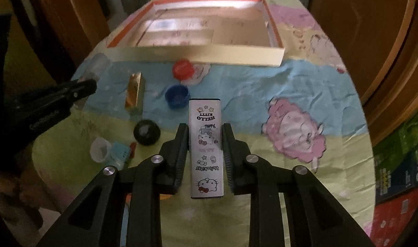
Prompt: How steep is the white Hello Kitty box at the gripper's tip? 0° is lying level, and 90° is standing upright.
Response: 12 degrees

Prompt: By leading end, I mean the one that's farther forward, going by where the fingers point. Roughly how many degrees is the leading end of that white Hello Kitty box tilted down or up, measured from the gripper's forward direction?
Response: 46 degrees up

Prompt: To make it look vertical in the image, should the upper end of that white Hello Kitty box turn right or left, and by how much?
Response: turn it 1 degree right

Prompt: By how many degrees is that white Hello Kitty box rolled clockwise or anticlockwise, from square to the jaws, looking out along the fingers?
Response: 2 degrees anticlockwise

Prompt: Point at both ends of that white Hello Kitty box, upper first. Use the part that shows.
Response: x=204, y=98 and x=207, y=197

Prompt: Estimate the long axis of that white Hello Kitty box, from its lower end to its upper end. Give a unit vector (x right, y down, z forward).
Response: [-0.03, -0.96, 0.27]

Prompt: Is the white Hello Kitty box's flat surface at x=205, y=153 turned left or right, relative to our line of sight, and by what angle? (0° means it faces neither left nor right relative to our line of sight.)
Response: 3 degrees left

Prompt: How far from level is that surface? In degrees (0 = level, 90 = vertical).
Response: 12 degrees

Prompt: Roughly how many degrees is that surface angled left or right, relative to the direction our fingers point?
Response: 4 degrees left

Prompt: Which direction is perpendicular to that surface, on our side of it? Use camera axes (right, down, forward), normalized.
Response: [-0.03, -0.27, -0.96]

